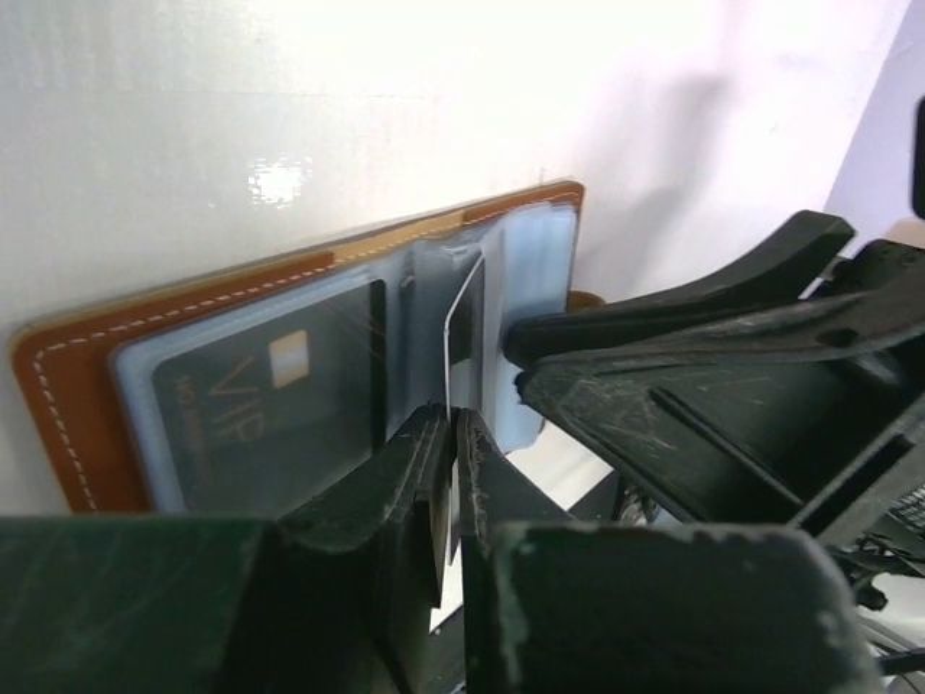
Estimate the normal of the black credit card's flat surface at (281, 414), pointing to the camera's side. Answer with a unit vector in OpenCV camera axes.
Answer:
x=0.74, y=0.38, z=-0.55
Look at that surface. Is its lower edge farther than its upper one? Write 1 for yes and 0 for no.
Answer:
1
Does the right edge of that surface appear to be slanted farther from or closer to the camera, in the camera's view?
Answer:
Farther.
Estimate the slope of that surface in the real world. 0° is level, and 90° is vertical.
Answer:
1 degree.
